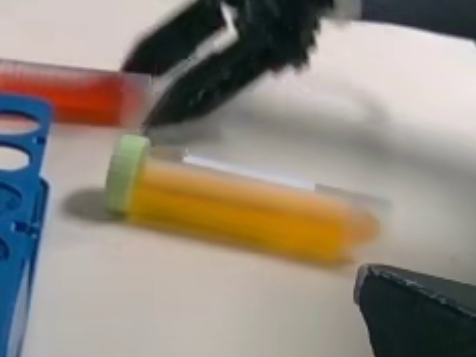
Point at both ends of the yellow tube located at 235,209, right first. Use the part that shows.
374,241 and 106,180
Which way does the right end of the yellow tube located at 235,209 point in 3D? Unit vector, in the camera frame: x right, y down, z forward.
(0.97, 0.23, 0.01)
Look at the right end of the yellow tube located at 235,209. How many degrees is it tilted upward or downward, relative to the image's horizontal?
13° down
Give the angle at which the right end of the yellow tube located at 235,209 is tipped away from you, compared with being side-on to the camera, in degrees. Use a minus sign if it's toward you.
1
